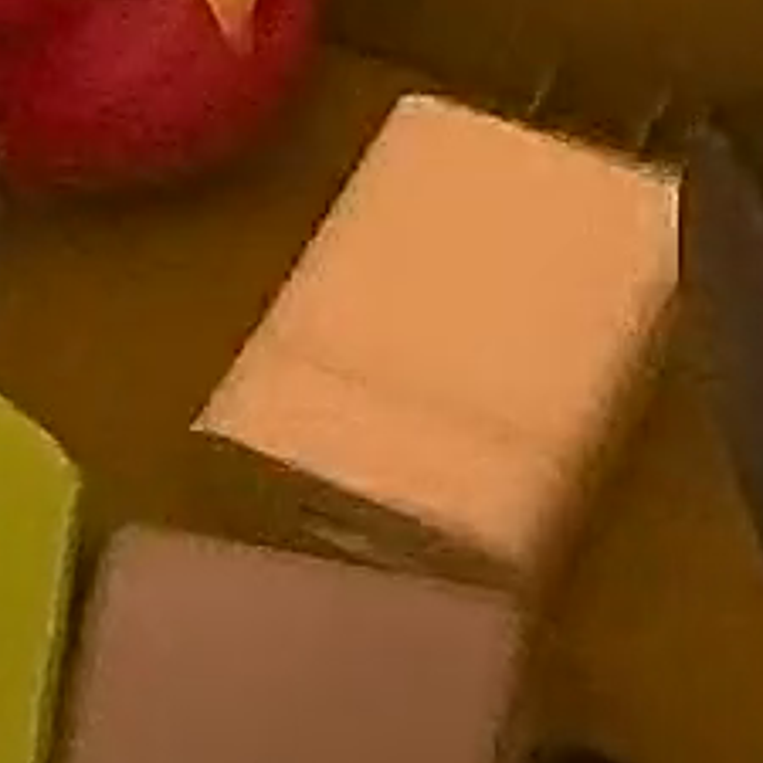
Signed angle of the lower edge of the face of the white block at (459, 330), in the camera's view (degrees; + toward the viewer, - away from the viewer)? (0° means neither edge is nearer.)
31
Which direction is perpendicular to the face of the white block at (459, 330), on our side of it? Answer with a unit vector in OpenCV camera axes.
[-0.05, -0.50, -0.86]
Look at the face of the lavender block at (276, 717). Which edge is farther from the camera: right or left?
The left edge
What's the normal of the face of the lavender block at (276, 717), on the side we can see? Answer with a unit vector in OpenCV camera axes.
[-0.14, -0.26, -0.96]
